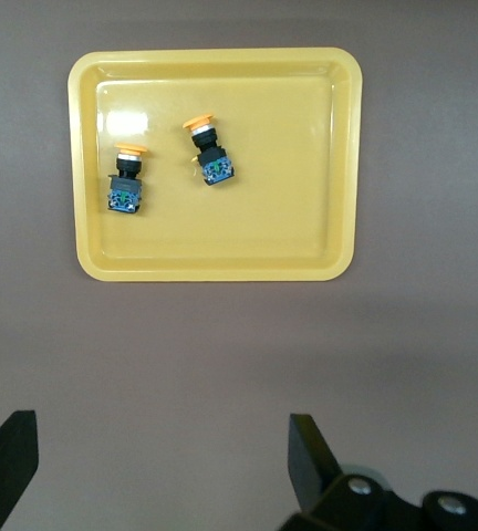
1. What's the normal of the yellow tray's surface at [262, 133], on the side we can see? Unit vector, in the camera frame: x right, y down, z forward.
(0.06, 0.17, -0.98)
